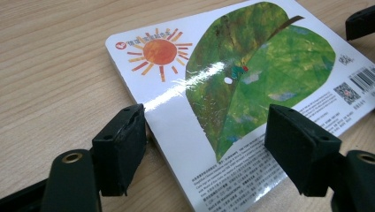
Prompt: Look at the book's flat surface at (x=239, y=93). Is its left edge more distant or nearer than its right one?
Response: Nearer.

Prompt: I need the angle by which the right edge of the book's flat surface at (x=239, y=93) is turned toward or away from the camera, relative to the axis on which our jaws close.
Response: 7° away.

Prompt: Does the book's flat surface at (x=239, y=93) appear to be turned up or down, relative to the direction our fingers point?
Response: Up.

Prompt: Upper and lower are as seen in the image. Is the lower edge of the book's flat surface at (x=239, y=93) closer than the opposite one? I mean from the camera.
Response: Yes.

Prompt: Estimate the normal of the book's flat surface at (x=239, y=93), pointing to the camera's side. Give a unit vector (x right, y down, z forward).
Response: x=0.12, y=-0.45, z=-0.88

